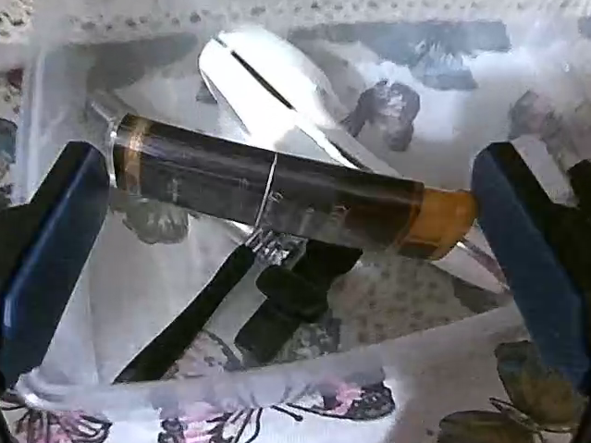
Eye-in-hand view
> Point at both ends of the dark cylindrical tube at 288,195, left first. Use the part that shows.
108,144 and 471,232
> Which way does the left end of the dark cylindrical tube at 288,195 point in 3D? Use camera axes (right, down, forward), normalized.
x=-0.96, y=-0.23, z=-0.13
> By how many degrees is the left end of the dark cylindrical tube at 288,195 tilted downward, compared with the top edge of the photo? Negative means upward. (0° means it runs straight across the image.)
-14
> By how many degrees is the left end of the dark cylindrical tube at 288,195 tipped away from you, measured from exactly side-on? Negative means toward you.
-7
